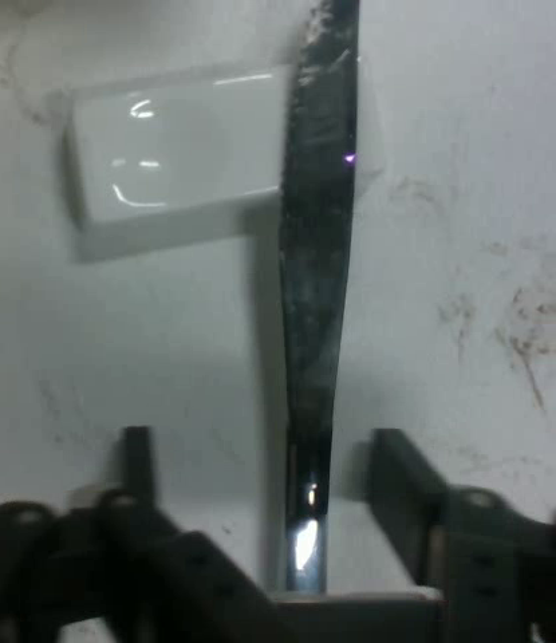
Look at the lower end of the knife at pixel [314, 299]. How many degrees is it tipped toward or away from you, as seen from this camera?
3 degrees away
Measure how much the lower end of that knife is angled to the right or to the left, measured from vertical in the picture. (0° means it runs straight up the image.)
2 degrees left
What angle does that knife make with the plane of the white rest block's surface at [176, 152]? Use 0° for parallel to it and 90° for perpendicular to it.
8 degrees
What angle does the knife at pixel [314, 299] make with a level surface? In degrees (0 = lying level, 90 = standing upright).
8 degrees
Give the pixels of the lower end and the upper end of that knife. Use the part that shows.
[303, 591] and [328, 0]
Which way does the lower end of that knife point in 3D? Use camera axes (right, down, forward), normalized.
x=-0.04, y=1.00, z=0.07
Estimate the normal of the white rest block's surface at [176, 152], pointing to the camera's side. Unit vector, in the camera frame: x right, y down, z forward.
x=0.25, y=-0.06, z=-0.97
